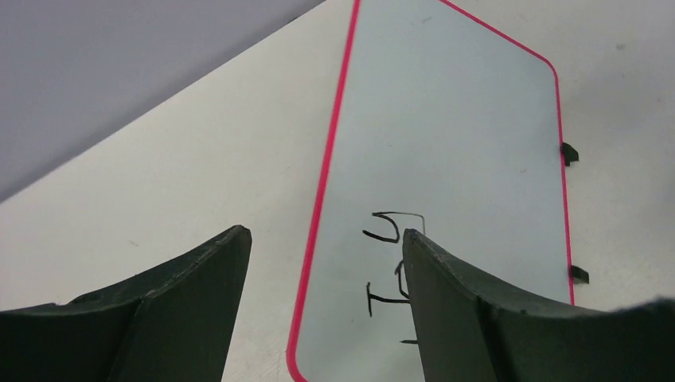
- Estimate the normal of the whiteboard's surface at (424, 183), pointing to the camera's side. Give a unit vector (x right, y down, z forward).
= (0.41, -0.26, -0.87)
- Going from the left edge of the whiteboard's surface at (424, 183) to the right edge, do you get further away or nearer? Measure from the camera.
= Further away
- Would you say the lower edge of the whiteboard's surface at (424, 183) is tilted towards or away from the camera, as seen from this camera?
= Towards the camera
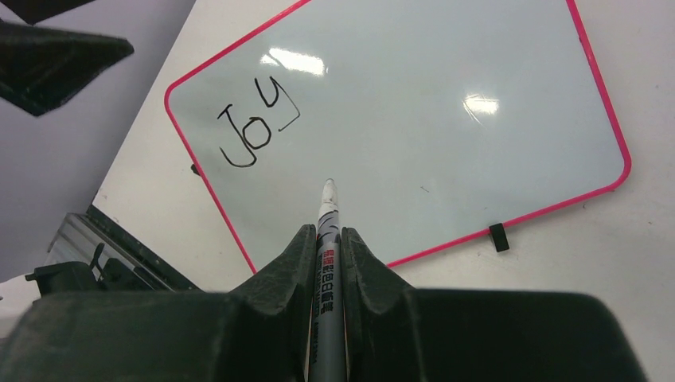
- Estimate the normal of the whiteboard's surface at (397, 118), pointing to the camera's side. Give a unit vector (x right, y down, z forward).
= (-0.21, 0.25, -0.95)
